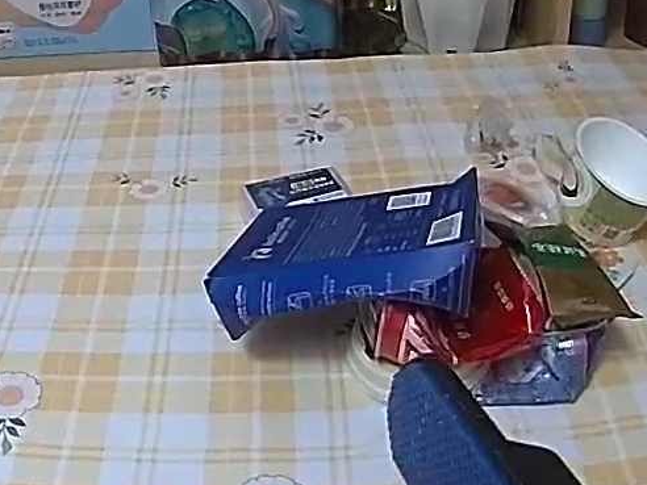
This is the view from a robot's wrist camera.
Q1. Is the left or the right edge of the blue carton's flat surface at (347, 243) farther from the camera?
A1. left

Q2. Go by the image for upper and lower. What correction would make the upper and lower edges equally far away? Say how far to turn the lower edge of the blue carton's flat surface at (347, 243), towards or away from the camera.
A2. turn it 69 degrees away from the camera

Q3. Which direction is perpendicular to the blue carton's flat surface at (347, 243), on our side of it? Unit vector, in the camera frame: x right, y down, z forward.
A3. [-0.20, -0.92, -0.35]

